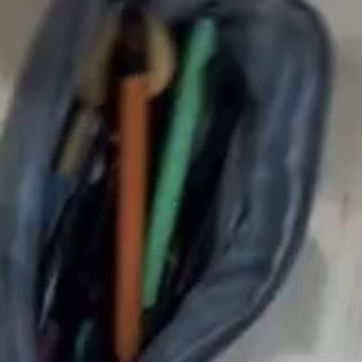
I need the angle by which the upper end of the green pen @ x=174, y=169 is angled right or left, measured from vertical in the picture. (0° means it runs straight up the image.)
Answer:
12 degrees right
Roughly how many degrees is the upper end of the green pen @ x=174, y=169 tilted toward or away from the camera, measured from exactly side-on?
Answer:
5 degrees away
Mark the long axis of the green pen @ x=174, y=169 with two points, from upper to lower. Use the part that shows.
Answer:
x=205, y=18 and x=145, y=307
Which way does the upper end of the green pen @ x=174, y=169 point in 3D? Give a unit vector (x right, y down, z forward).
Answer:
x=0.17, y=-0.98, z=0.07
